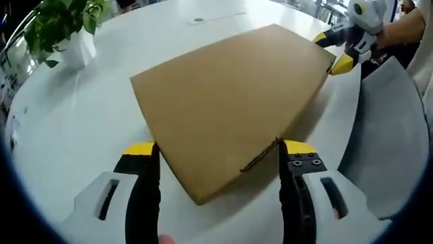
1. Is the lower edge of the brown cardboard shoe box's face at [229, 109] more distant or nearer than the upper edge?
Nearer
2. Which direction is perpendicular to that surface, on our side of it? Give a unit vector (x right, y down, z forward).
(0.00, -0.52, -0.85)
